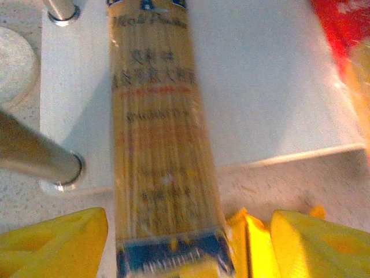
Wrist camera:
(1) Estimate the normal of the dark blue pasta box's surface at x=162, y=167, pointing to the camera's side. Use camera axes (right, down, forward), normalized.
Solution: (0.05, -0.34, -0.94)
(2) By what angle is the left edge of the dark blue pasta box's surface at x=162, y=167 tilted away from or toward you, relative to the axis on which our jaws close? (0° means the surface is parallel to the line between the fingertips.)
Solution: Toward me by 4 deg.
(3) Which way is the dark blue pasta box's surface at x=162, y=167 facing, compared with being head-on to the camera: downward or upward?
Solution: Upward.
